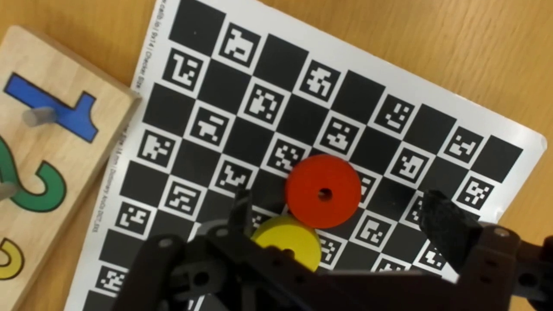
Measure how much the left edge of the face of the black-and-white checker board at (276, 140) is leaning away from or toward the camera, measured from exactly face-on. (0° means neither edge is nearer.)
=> toward by 2°
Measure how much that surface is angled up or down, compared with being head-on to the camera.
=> down by 13°
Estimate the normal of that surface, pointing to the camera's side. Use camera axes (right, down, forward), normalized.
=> [0.04, 0.27, -0.96]
